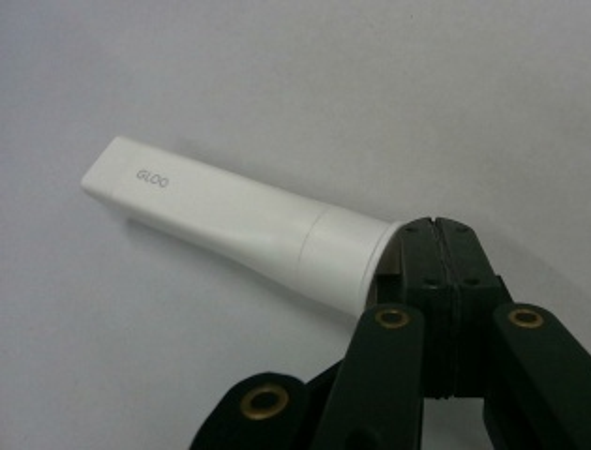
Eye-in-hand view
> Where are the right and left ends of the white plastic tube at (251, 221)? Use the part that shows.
(380, 272) and (92, 158)
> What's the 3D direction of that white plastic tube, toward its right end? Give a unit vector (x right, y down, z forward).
[0.81, 0.32, -0.49]
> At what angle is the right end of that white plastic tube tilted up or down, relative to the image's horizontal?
Down by 22°
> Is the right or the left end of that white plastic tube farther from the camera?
Left
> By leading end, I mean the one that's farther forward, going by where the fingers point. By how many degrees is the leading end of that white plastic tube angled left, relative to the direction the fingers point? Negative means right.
68
